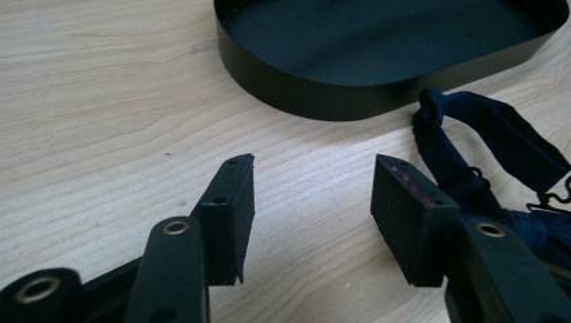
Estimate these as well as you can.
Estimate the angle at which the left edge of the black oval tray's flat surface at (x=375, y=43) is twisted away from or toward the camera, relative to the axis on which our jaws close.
6° toward the camera

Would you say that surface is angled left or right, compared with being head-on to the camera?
right

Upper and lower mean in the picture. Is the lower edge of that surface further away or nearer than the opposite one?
nearer

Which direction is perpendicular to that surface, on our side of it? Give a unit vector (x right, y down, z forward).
(0.11, -0.52, -0.85)

